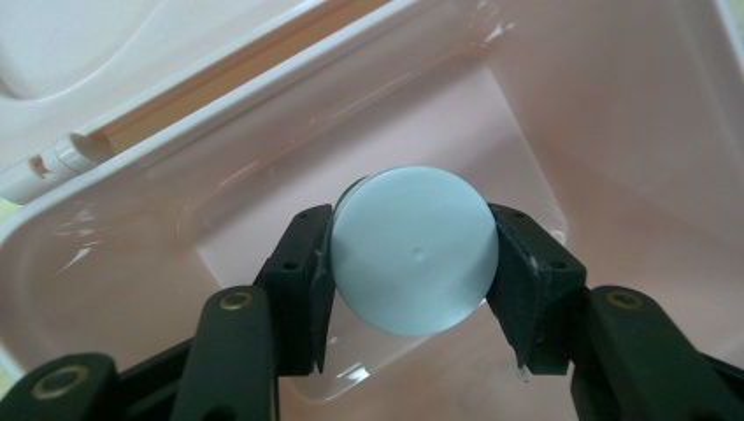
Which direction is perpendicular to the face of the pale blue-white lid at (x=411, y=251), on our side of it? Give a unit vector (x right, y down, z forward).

[0.04, 0.02, -1.00]

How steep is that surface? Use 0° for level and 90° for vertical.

8°.

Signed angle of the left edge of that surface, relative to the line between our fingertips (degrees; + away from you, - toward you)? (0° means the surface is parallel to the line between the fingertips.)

-3

